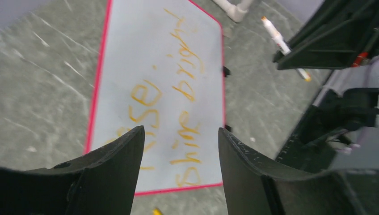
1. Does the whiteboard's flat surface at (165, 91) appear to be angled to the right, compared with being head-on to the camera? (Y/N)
Y
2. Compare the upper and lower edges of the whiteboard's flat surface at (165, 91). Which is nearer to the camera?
Lower.
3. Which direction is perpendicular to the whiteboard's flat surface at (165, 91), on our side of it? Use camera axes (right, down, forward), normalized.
(0.68, -0.11, -0.72)
